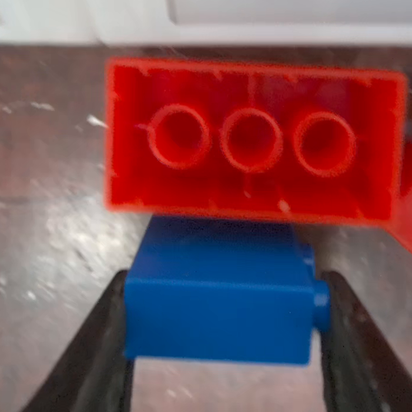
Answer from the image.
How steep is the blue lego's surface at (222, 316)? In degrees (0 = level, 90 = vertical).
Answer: 3 degrees
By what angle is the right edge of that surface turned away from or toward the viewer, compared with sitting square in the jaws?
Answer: 0 degrees
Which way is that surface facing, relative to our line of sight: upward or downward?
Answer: downward
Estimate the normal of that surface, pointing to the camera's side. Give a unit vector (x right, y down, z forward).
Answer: [-0.03, 0.41, -0.91]
